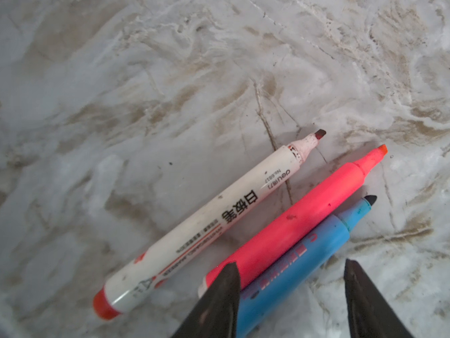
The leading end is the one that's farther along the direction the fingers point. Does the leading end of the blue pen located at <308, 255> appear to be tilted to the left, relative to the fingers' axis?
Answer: no
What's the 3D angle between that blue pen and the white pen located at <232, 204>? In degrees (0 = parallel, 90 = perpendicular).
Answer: 2 degrees
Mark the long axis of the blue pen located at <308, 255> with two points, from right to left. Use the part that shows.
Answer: <374, 194> and <231, 325>
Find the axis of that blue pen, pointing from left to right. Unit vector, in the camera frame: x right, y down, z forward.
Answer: x=0.84, y=-0.55, z=-0.01
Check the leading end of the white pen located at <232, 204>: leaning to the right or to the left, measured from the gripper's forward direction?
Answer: right
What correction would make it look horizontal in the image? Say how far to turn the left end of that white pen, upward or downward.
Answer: turn it up by 39 degrees
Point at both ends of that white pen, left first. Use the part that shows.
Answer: <96, 312> and <324, 130>
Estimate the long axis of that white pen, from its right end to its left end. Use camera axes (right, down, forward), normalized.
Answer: x=-0.82, y=0.58, z=0.01
